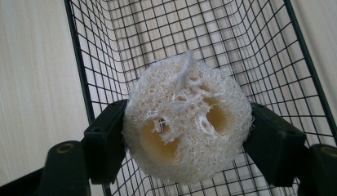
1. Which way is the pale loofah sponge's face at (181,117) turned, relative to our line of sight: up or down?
Down.
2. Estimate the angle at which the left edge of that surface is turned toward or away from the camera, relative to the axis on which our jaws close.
Away from the camera by 2 degrees.
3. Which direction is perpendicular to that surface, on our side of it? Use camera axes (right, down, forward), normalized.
x=-0.02, y=0.18, z=-0.98
